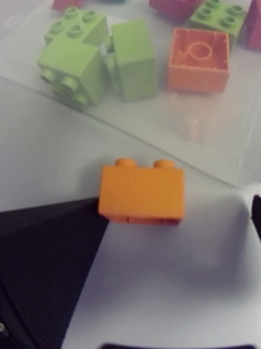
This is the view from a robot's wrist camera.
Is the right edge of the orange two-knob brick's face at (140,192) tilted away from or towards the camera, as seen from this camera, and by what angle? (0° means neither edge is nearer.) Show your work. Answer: Normal (right, down, forward): (-0.13, -0.28, -0.95)
Result: towards the camera by 5 degrees
